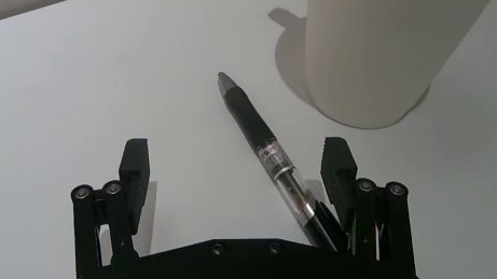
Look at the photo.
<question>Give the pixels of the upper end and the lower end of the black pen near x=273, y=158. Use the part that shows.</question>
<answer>x=218, y=73 and x=335, y=253</answer>
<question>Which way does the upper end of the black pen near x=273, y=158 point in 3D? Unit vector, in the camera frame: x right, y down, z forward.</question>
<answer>[-0.48, -0.75, 0.46]</answer>
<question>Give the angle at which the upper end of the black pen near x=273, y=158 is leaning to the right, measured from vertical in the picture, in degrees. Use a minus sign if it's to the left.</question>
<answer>-33</answer>
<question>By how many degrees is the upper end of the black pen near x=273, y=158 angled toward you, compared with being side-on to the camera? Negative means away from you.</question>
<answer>-25</answer>
